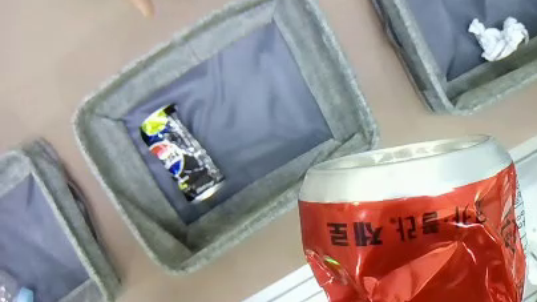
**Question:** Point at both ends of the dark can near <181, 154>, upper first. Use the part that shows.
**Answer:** <151, 114> and <212, 194>

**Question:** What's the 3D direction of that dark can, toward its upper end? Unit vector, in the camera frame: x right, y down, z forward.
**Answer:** (-0.58, -0.79, -0.19)

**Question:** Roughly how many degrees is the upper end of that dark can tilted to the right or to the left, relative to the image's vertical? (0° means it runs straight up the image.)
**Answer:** to the left by 37°

